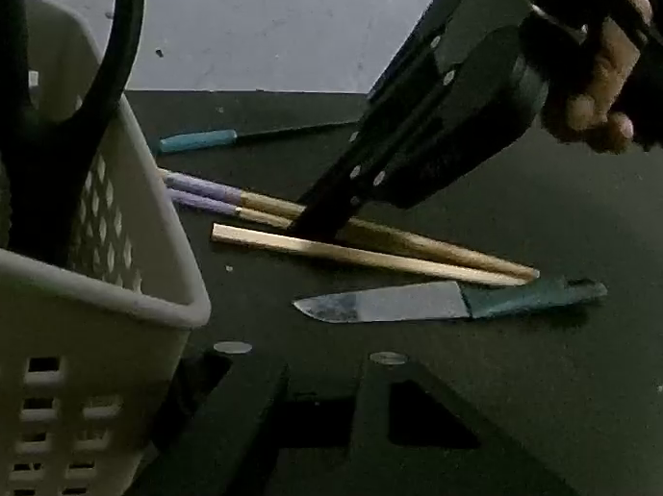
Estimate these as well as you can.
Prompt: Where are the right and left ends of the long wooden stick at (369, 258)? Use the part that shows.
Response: (524, 284) and (211, 231)

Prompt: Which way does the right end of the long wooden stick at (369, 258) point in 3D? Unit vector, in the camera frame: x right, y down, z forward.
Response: x=0.94, y=0.17, z=0.29

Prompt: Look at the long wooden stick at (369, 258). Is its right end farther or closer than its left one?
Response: farther

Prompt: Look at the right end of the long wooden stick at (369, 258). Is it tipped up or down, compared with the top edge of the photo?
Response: down

